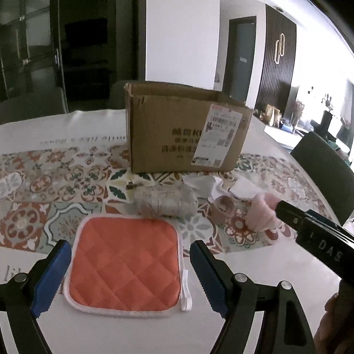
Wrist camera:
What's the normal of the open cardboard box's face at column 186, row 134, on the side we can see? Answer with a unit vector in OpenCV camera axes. [0.26, 0.64, -0.72]
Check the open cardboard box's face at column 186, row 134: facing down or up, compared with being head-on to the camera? down
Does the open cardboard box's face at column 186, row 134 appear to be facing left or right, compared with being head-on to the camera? right
